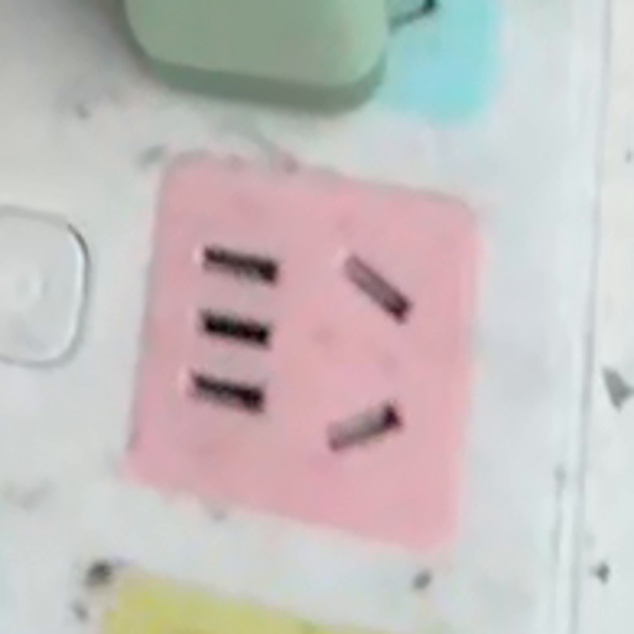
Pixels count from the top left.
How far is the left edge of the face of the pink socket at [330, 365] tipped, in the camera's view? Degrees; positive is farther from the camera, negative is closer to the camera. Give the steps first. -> Normal (right, down, forward): x=-0.03, y=-0.16, z=-0.99
Result: 1
